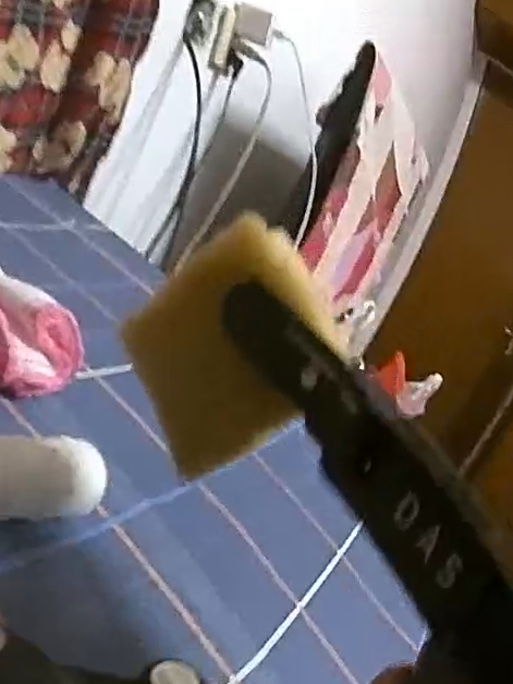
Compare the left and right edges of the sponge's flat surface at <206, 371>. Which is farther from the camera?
the left edge
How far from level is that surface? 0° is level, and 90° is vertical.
88°
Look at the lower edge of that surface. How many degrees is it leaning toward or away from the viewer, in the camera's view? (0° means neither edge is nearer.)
4° away from the viewer
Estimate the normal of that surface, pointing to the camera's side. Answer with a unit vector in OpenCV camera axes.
(-0.31, 0.03, -0.95)
